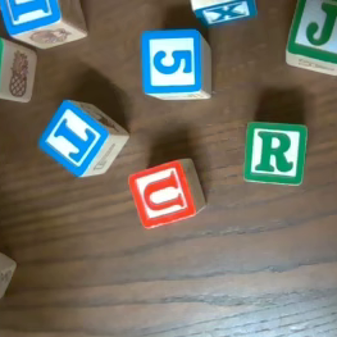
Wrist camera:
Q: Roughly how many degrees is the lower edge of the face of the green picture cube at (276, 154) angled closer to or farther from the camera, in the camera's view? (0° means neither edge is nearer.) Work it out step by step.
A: Normal (right, down, forward): [-0.27, 0.07, -0.96]
Result: farther from the camera by 2 degrees
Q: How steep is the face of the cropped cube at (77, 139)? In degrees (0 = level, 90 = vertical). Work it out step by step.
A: Normal (right, down, forward): [-0.27, 0.05, -0.96]
Up: [-0.27, 0.06, -0.96]
Result: 1 degree
